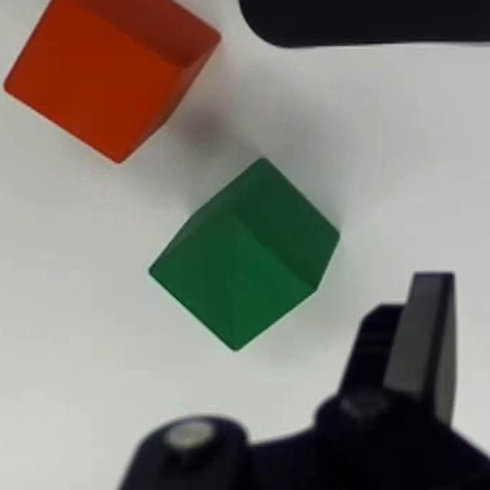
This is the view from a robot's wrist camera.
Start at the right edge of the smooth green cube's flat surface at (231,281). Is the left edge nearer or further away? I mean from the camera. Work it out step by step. Normal (right, down, forward): [-0.31, 0.42, -0.85]
Result: Further away.
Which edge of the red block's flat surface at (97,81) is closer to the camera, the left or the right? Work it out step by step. Normal (right, down, forward): [-0.29, 0.48, -0.83]
Result: The right edge.
